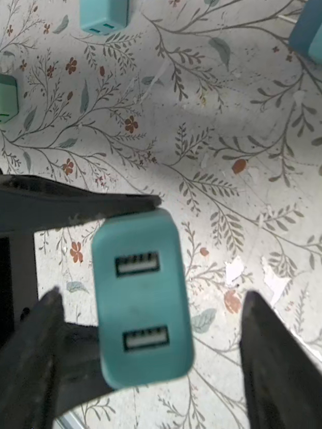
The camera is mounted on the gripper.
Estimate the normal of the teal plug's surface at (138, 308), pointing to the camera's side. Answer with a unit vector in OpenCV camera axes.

(0.02, 0.08, -1.00)

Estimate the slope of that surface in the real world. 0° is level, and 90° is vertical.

39°

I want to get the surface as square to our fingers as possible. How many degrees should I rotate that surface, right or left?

turn it 1° right

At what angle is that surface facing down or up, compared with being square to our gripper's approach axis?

37° up

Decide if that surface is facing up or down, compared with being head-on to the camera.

down

